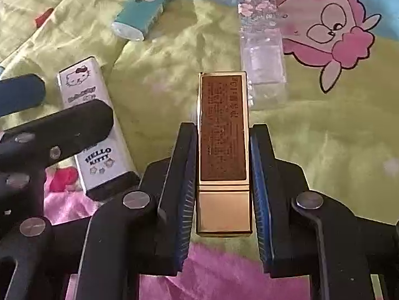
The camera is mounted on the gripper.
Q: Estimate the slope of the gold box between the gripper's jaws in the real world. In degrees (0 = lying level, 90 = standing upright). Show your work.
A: Ends: upper (224, 72); lower (221, 235)
Axis, lower to upper (right, down, forward): [0.05, -0.95, 0.31]
Up: [-0.21, -0.40, -0.89]
Result: 5 degrees
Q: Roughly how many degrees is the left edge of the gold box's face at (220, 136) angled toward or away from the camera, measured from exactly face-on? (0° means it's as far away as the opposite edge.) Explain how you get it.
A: Normal (right, down, forward): [-0.17, -0.33, -0.93]
Result: 7 degrees away
